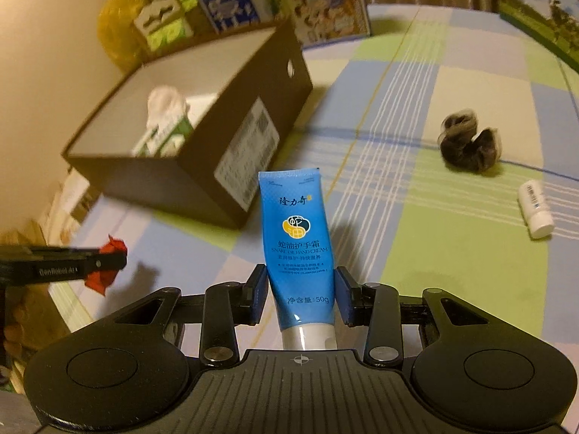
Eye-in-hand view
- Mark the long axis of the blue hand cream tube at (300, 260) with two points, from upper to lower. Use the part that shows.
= (288, 168) and (313, 352)
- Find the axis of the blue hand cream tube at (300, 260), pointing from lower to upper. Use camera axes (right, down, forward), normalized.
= x=-0.12, y=-0.96, z=0.23
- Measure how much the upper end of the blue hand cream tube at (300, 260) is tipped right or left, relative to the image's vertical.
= Left by 8°
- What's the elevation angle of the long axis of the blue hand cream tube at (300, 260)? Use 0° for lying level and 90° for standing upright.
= 19°
